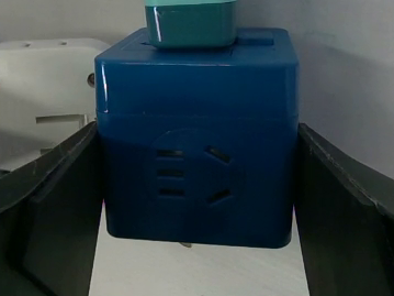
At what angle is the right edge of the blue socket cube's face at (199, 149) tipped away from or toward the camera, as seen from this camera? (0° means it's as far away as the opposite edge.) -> Toward by 7 deg
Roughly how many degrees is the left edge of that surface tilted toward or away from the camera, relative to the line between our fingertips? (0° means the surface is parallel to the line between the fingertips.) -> Away by 6 deg
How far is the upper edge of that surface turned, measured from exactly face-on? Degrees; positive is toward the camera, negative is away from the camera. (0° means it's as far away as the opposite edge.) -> 24
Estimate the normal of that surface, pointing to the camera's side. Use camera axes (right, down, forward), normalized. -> [-0.12, 0.40, -0.91]
